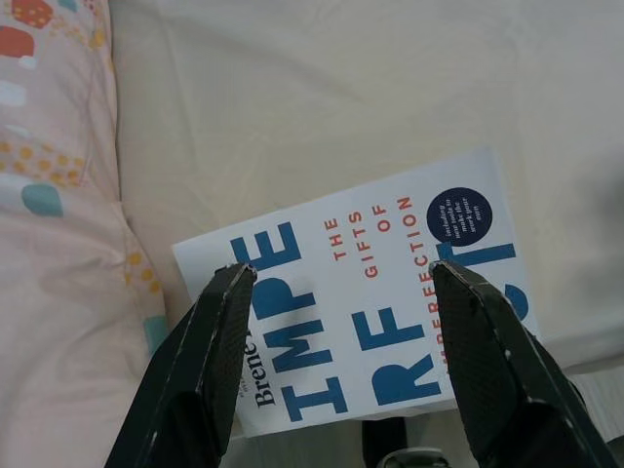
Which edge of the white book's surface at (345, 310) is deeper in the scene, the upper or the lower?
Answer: Lower
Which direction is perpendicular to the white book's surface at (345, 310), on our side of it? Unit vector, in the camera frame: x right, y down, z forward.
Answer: [-0.11, 0.10, -0.99]
